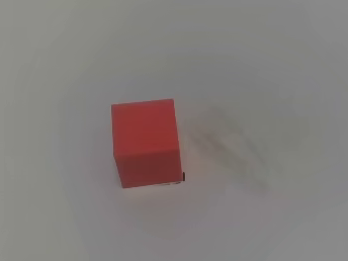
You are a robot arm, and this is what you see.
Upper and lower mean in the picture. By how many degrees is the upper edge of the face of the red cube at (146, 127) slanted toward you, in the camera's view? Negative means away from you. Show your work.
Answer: Normal (right, down, forward): x=-0.07, y=-0.59, z=-0.81
Result: -36
